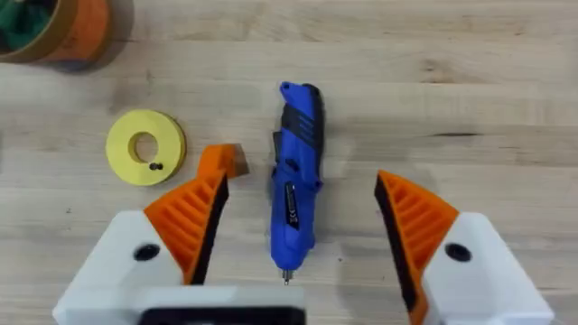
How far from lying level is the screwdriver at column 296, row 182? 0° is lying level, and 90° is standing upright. 3°.
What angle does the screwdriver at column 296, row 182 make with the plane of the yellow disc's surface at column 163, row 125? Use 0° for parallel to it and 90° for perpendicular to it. 4°.
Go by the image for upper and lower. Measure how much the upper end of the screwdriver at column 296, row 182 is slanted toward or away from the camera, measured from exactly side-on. 3° toward.
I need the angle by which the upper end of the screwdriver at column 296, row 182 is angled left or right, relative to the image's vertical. 6° right.
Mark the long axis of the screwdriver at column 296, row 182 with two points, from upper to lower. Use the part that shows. column 306, row 83 and column 286, row 284
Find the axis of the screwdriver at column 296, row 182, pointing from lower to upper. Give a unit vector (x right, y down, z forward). (0.10, -0.99, 0.01)
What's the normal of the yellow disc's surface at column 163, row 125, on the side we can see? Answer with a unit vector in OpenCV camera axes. (-0.07, 0.05, -1.00)
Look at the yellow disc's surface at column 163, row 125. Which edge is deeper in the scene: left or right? Left.
